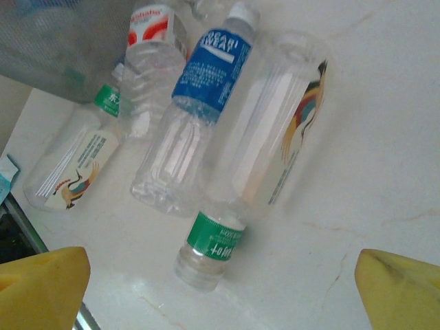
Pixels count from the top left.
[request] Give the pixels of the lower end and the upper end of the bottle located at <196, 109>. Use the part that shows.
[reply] <150, 206> and <247, 2>
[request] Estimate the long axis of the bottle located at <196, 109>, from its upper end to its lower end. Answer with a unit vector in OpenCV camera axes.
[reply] [-0.42, 0.91, -0.05]
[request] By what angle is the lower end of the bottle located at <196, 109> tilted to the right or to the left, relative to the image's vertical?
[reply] 25° left
